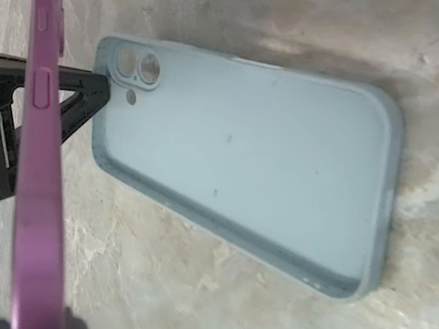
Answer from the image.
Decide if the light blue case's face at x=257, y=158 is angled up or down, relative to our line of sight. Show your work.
Normal (right, down, forward): x=-0.69, y=0.16, z=-0.71
Result: Down.
